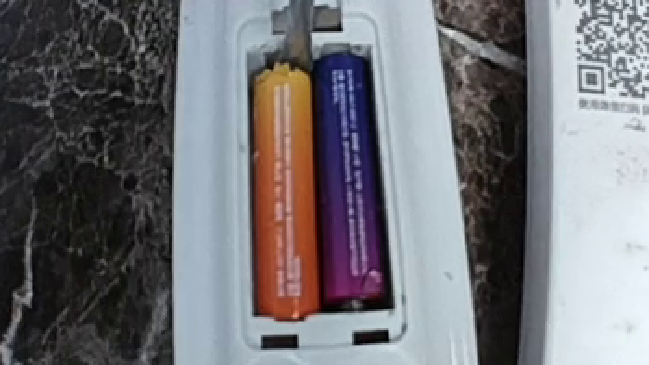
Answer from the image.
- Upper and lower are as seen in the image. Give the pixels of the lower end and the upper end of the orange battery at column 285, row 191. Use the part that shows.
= column 288, row 319 and column 283, row 63
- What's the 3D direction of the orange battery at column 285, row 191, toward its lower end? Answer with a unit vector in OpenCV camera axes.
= x=0.04, y=0.96, z=-0.28
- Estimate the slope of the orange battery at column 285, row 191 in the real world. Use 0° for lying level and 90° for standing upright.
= 9°
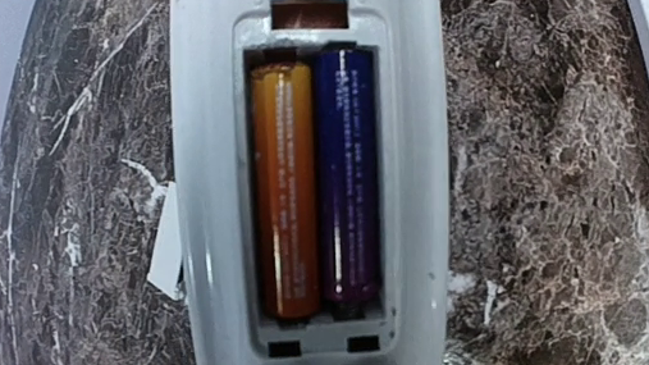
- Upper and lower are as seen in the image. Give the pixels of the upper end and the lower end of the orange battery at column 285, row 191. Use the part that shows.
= column 281, row 63 and column 291, row 319
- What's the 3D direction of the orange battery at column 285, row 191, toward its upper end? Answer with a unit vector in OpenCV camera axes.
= x=-0.03, y=-1.00, z=-0.08
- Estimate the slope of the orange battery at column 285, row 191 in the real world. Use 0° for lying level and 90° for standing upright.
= 9°
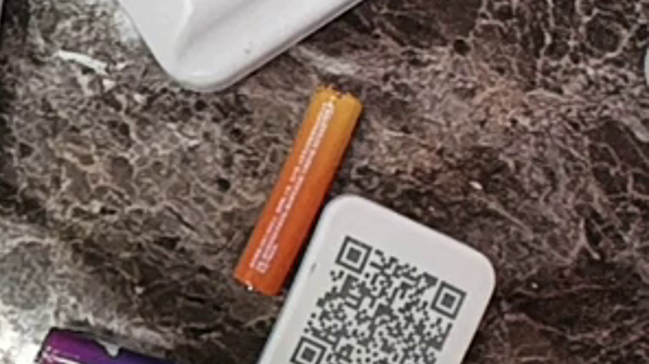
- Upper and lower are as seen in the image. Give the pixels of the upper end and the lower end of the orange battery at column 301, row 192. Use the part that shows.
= column 344, row 93 and column 253, row 289
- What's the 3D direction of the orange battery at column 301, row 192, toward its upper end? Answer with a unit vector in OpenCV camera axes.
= x=0.44, y=-0.90, z=0.03
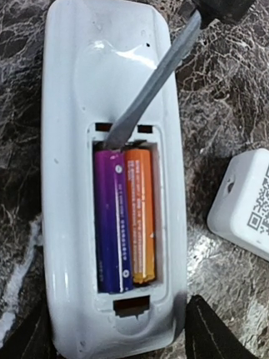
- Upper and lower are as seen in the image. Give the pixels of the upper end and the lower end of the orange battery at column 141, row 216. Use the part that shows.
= column 138, row 149 and column 143, row 283
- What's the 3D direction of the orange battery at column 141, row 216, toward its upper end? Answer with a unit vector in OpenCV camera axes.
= x=-0.05, y=-1.00, z=0.05
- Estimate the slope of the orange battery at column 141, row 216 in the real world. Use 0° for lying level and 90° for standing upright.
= 2°
